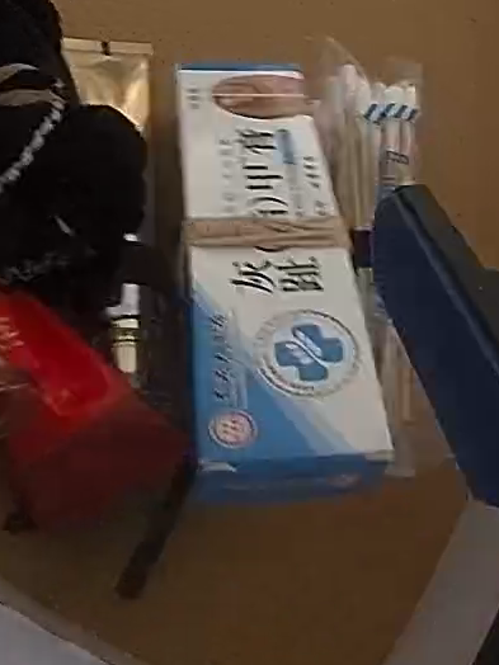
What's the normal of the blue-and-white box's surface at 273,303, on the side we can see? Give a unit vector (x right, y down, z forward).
(0.21, -0.37, -0.90)

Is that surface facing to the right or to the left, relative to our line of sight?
To the right.

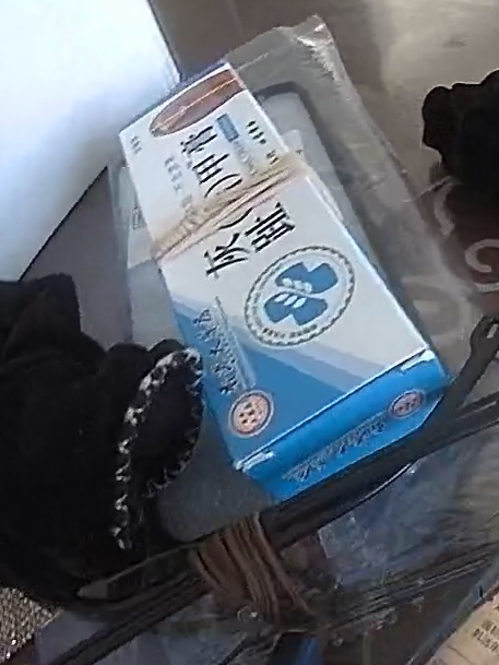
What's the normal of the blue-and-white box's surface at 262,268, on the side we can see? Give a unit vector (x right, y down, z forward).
(-0.44, -0.54, -0.72)

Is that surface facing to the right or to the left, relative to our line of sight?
To the left.

